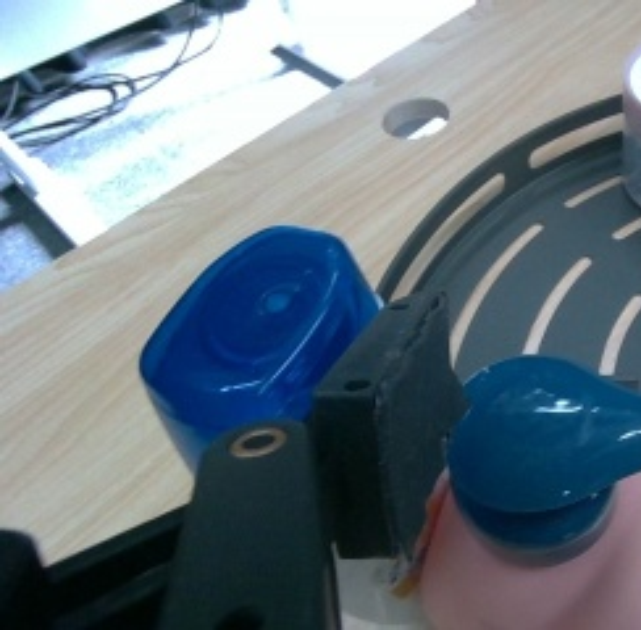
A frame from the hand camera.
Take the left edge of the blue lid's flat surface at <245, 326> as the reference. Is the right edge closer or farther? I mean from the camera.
closer

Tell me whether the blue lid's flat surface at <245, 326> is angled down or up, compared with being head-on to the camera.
up

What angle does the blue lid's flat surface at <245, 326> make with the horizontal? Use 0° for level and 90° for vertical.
5 degrees

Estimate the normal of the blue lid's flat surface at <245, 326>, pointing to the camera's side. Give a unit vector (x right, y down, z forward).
[-0.37, -0.52, -0.77]

